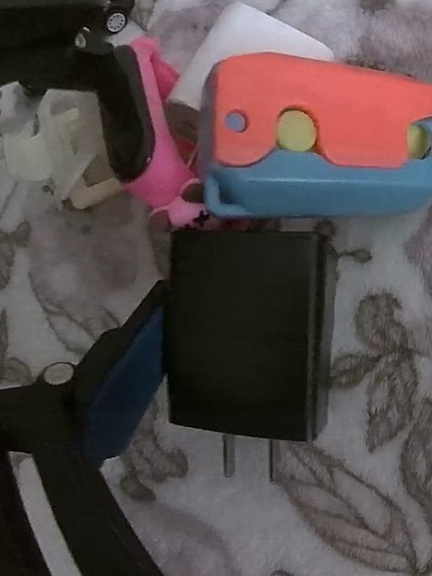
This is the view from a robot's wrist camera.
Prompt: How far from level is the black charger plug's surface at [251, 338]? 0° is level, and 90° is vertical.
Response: 10 degrees

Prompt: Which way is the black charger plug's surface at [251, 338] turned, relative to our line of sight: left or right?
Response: left

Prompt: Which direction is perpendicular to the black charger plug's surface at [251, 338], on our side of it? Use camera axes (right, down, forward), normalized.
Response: [-0.35, 0.00, -0.94]

